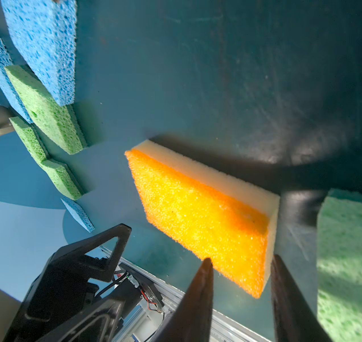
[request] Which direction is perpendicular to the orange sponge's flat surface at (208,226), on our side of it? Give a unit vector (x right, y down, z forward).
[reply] (-0.71, 0.46, -0.54)
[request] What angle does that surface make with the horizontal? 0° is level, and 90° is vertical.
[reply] 3 degrees
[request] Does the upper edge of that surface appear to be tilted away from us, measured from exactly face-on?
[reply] no
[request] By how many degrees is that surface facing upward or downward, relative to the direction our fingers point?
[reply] 2 degrees down
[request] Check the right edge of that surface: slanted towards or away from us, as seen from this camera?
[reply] towards
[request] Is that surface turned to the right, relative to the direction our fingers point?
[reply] no
